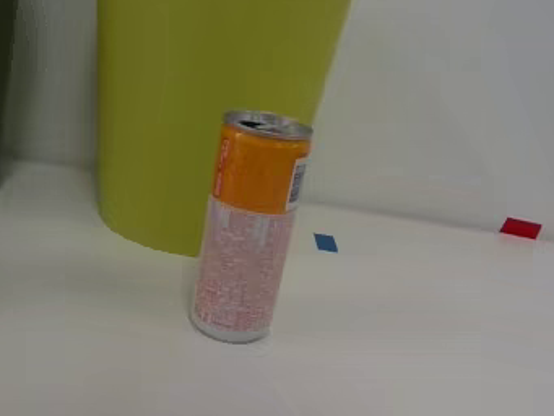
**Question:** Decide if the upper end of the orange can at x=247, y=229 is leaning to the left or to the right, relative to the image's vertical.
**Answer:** To the right

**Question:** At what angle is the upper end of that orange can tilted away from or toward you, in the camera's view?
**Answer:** 24° toward me

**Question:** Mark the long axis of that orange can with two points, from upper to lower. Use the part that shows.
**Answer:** x=267, y=113 and x=226, y=342

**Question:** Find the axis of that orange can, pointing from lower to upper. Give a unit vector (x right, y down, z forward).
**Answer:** x=0.18, y=-0.92, z=-0.35

